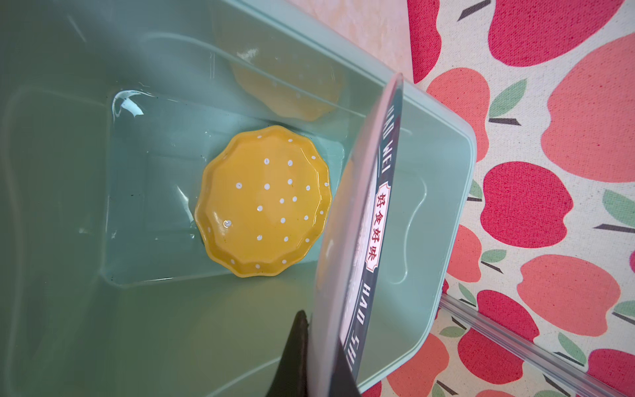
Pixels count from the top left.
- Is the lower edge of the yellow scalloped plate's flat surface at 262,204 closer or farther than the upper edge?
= Farther.
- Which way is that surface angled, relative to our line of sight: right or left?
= Right.
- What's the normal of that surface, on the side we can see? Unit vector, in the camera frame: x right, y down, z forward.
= [0.59, 0.23, -0.78]
